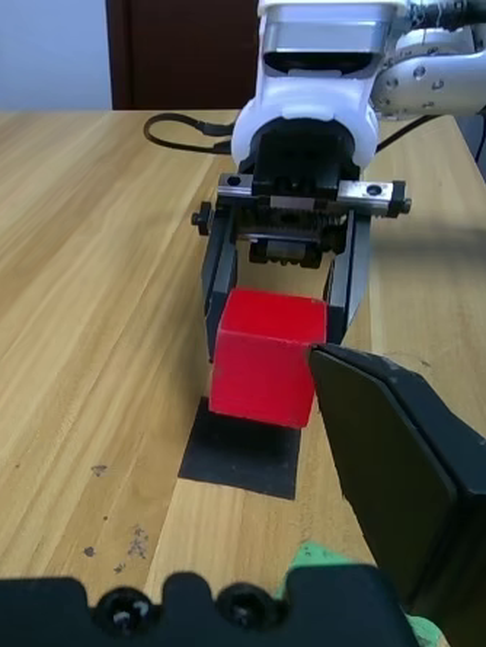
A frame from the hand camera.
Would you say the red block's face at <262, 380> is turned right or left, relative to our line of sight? Left.
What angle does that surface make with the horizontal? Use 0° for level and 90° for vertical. 83°.
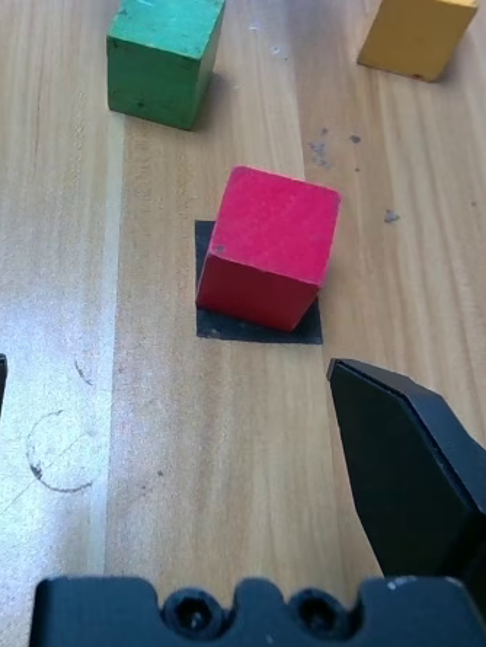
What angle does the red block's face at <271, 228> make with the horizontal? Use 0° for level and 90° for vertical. 1°.
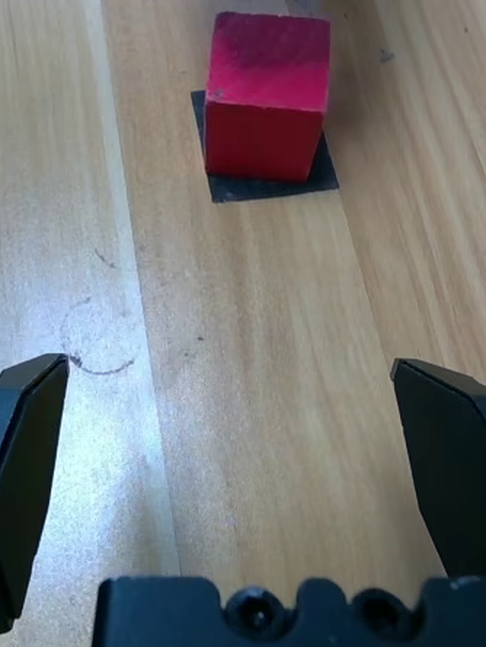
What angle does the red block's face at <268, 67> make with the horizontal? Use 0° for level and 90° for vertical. 4°.
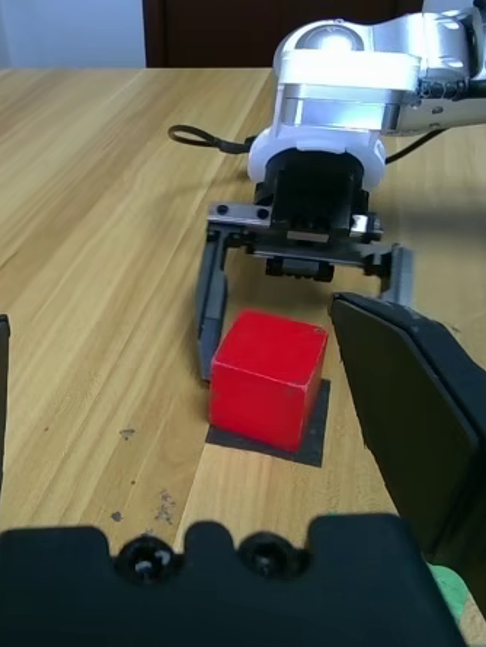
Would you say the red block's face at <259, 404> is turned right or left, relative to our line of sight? Left.
